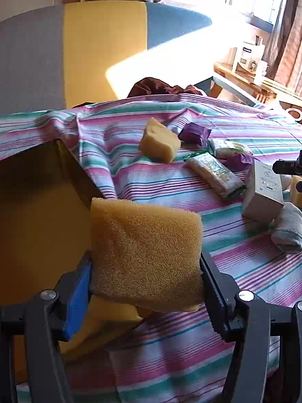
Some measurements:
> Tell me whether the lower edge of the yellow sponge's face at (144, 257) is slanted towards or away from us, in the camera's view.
Towards us.
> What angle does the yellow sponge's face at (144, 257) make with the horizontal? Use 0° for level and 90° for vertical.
17 deg.
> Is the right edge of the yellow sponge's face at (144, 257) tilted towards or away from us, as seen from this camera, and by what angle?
1 deg away from us.
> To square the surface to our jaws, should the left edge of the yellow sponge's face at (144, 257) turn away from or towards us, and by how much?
Turn it 1 deg away from us.
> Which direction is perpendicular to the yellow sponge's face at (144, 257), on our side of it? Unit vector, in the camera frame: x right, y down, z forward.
x=0.05, y=-0.41, z=-0.91
